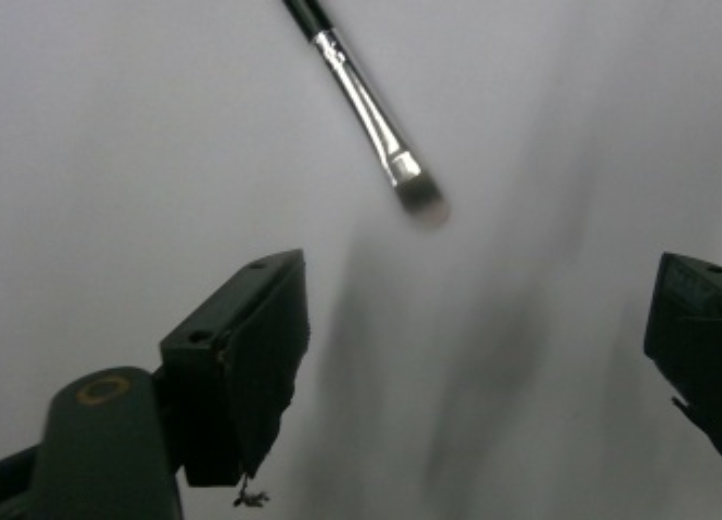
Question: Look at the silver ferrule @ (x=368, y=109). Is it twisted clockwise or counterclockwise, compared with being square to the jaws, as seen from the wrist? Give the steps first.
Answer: Ends: upper (x=322, y=31); lower (x=409, y=179)
Axis, lower to upper (right, down, forward): [-0.52, -0.85, -0.07]
Fingers: [0.13, -0.31, 0.94]
Result: Counterclockwise

